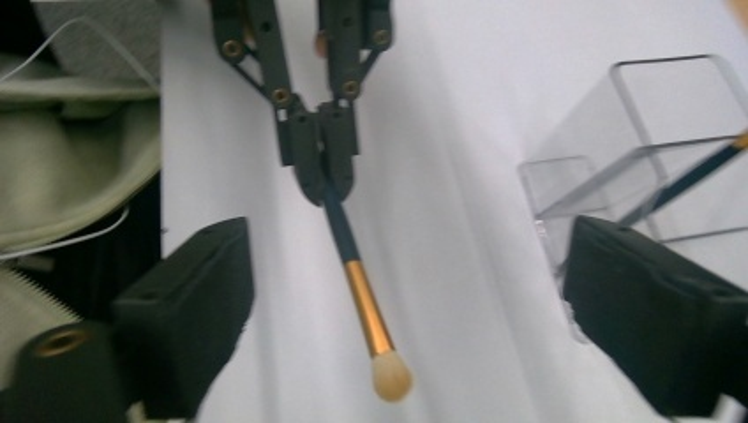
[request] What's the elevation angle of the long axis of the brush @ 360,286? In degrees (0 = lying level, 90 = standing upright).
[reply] 24 deg
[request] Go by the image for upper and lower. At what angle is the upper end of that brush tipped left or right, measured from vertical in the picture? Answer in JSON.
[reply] {"direction": "left", "degrees": 20}
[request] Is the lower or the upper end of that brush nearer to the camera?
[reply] lower
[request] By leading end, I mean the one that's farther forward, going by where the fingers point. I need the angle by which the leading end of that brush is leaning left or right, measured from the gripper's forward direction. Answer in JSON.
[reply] {"direction": "left", "degrees": 21}
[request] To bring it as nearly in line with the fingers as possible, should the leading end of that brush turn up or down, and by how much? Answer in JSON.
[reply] {"turn": "down", "degrees": 29}
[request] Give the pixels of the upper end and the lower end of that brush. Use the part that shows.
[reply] 324,184 and 401,399
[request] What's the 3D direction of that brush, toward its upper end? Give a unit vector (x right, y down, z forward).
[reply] x=-0.31, y=-0.69, z=0.65
